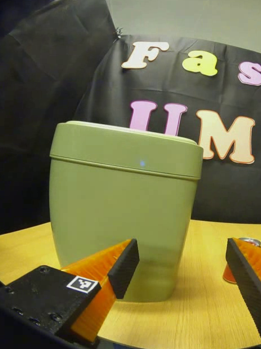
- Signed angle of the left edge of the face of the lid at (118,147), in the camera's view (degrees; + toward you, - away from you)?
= -6
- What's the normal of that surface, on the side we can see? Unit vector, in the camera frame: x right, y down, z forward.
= (-0.04, 0.06, -1.00)
